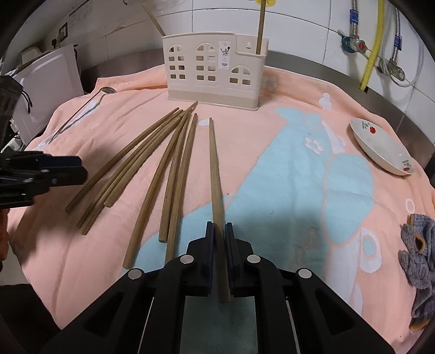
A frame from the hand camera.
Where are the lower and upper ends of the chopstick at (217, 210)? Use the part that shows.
(224, 302) and (210, 117)
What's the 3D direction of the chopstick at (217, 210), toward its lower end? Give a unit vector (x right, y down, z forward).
(0.06, 0.72, -0.69)
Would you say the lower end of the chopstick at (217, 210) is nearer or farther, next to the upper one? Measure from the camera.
nearer
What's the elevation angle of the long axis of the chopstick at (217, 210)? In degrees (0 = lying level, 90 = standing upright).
1°
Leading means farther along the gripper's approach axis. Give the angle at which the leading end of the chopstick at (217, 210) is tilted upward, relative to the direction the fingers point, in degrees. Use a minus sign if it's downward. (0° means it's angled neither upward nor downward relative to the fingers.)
34
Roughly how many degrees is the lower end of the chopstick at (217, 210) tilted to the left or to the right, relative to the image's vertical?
4° right
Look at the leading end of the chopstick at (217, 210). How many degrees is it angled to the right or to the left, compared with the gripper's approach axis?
4° left
